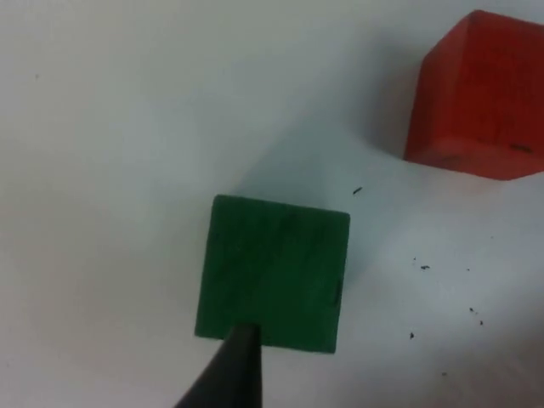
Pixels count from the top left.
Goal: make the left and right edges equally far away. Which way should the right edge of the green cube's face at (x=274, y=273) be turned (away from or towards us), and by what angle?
turn it towards us by 2 degrees
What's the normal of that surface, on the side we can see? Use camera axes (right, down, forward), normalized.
(0.03, -0.10, -0.99)
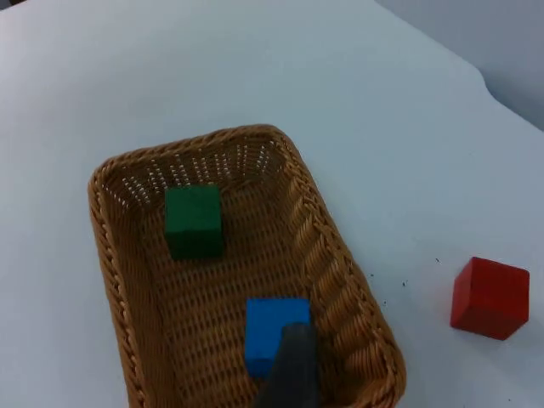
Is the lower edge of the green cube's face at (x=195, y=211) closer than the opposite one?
yes
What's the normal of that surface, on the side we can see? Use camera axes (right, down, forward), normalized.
(0.06, -0.56, -0.82)
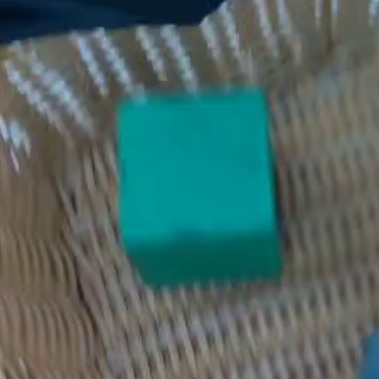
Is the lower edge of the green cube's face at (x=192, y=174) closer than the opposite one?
yes
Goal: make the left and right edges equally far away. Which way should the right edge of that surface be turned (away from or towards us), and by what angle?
turn it away from us by 7 degrees
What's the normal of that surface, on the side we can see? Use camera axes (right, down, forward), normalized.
(-0.12, -0.34, -0.93)
